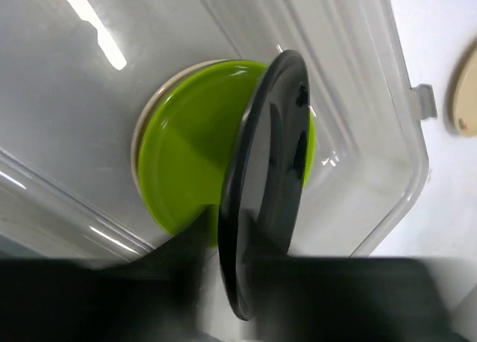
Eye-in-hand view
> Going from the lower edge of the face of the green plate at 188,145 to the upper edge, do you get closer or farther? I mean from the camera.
closer
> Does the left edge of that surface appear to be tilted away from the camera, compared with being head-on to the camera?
nope
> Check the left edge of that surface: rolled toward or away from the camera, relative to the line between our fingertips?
toward
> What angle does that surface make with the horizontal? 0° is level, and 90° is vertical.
6°
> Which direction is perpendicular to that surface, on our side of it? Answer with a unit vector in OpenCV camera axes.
(0.54, 0.37, -0.75)
